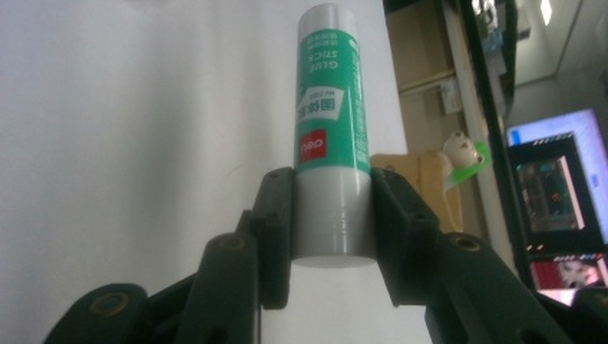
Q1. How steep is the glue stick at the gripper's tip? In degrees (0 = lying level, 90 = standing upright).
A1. 1°

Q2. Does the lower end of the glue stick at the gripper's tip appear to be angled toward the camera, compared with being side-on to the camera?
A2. yes

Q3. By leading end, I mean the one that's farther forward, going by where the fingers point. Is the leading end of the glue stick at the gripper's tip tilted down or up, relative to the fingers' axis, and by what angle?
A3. 50° up

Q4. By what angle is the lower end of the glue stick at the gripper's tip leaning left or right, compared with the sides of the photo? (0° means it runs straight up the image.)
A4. 1° right

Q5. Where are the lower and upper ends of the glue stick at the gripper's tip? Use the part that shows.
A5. (x=333, y=267) and (x=328, y=4)

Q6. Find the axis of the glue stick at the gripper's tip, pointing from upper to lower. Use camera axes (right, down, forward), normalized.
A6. (-0.02, 0.92, -0.38)

